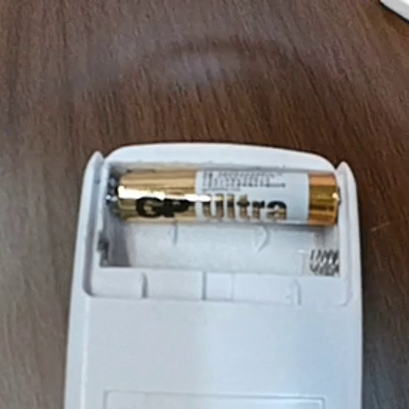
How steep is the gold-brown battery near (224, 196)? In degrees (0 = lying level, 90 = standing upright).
3 degrees.
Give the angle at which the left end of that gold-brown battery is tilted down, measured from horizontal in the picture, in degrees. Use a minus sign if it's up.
-1
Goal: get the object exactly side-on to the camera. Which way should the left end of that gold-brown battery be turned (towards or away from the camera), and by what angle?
Turn it away from the camera by 2 degrees.
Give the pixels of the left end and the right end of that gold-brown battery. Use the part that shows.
(109, 196) and (339, 200)
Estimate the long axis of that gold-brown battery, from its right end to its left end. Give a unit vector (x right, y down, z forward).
[-1.00, -0.01, 0.01]
